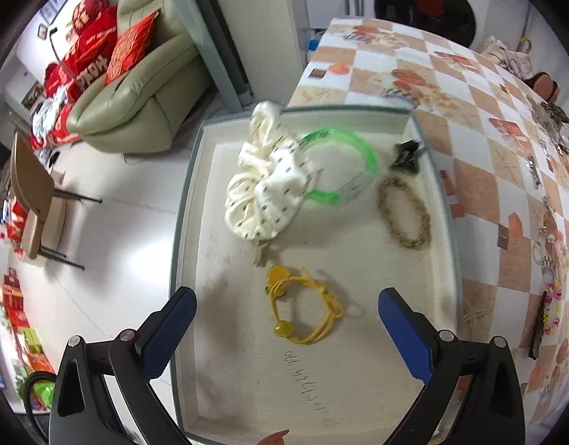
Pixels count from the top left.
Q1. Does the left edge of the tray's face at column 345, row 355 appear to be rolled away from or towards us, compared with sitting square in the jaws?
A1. Away from us

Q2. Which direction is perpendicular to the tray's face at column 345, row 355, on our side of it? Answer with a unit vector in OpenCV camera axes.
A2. (-0.16, -0.33, -0.93)

